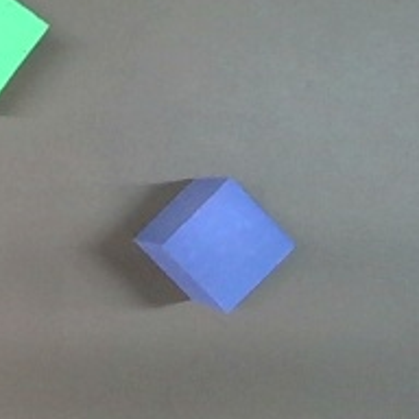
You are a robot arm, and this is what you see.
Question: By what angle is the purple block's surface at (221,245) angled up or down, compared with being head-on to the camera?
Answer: 5° down.

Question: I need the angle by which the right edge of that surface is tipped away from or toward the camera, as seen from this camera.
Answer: 20° away.

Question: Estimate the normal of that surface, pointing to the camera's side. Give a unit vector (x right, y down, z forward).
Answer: x=0.32, y=0.04, z=-0.95

